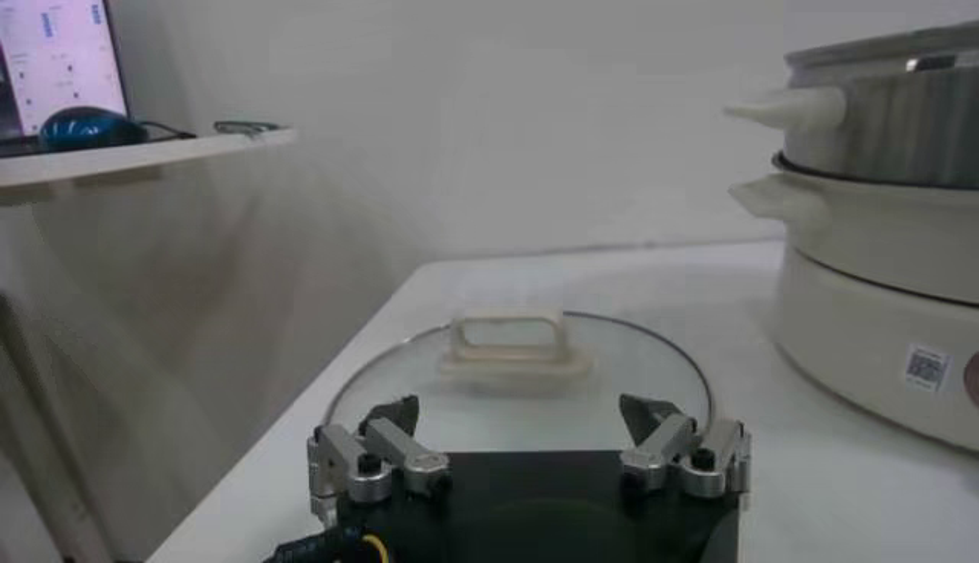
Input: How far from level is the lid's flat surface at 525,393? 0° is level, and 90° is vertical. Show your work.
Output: Normal (right, down, forward): x=-0.12, y=-0.93, z=-0.34
Up: x=-0.12, y=-0.94, z=-0.33
Result: 0 degrees
